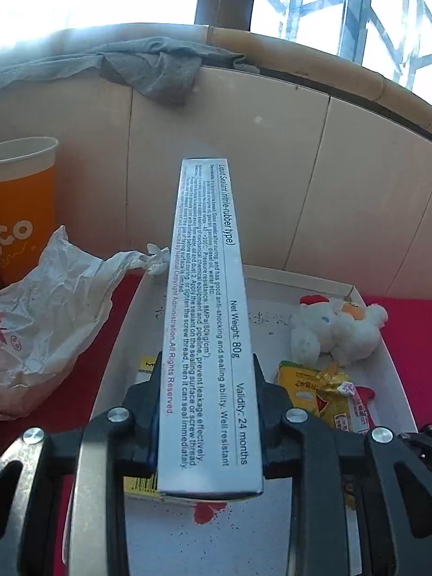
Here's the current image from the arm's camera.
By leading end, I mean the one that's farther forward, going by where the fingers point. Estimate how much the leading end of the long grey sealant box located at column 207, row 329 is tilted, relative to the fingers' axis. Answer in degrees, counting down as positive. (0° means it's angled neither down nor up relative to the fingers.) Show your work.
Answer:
Ends: upper column 201, row 158; lower column 212, row 499
Axis, lower to upper (right, down, forward): x=-0.05, y=-0.79, z=0.61
Fingers: x=-0.04, y=-0.27, z=0.96
Result: -37
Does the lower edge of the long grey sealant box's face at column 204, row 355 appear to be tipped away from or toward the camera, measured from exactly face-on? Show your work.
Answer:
Normal (right, down, forward): x=0.02, y=-0.61, z=-0.79
Result: Toward
